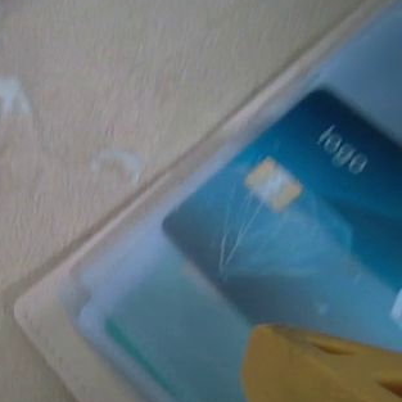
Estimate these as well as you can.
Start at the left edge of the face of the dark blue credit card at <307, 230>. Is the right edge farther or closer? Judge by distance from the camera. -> Farther
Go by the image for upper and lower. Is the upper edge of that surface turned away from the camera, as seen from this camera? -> Yes
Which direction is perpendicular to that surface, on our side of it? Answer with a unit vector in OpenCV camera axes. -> [0.08, -0.23, -0.97]
